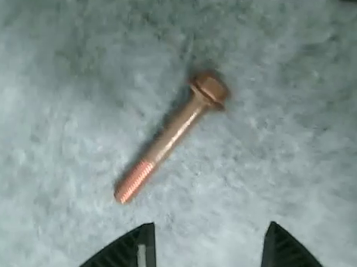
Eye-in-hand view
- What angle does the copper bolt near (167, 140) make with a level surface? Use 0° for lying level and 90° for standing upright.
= 1 degree
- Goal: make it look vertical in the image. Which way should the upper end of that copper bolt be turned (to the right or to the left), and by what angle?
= turn it left by 39 degrees
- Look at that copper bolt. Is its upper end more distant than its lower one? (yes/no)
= no
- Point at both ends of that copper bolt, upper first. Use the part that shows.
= (218, 78) and (117, 201)
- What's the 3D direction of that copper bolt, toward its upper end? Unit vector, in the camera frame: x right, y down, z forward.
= x=0.63, y=-0.75, z=-0.20
